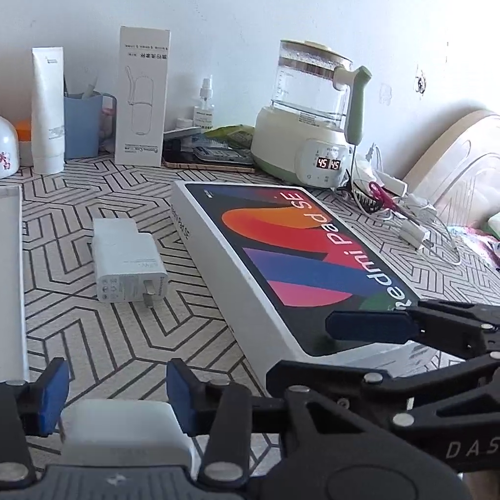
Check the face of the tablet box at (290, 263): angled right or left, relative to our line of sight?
right
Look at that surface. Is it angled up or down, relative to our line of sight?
up
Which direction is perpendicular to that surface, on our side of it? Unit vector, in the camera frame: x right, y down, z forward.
[0.24, -0.84, -0.48]
